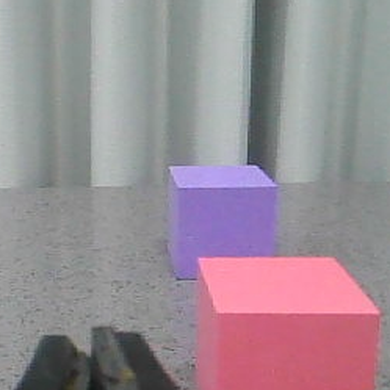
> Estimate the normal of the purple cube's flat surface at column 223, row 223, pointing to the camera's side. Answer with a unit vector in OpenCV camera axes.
(0.14, 0.28, -0.95)
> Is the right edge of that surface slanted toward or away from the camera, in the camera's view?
away
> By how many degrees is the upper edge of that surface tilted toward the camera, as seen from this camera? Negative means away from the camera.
19
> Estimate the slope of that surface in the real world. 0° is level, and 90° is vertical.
89 degrees
